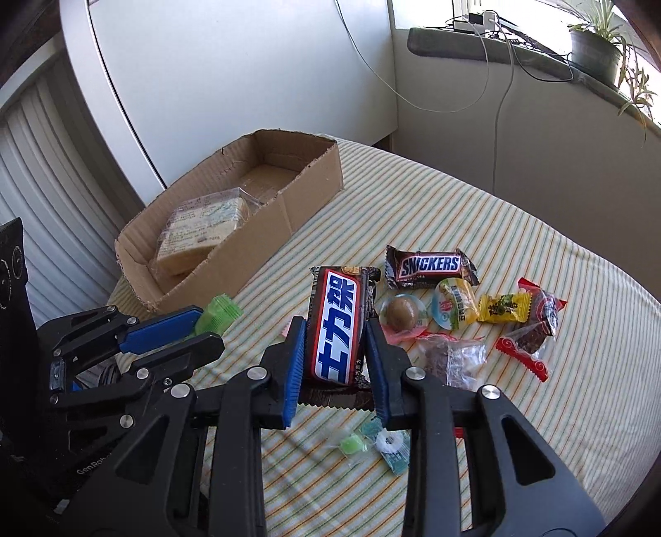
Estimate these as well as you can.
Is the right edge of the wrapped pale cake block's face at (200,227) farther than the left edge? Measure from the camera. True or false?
False.
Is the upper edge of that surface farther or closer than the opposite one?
Farther.
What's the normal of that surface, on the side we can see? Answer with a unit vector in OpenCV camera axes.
(-0.17, -0.45, -0.88)
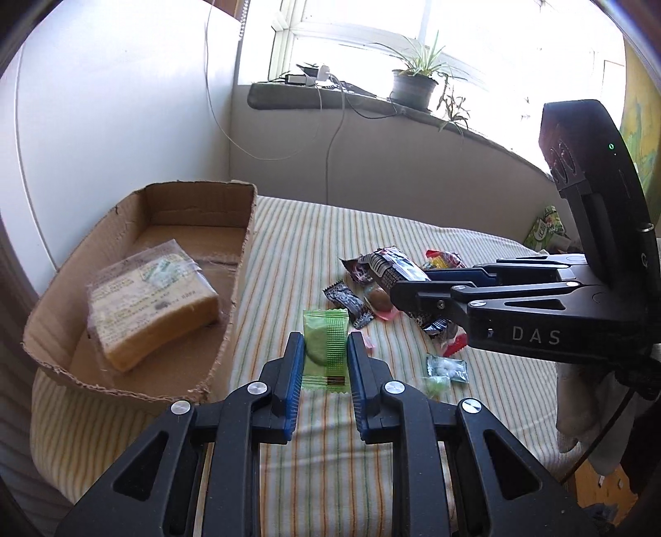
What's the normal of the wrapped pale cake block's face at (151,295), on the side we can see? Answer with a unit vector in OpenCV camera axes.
(0.28, -0.67, -0.69)
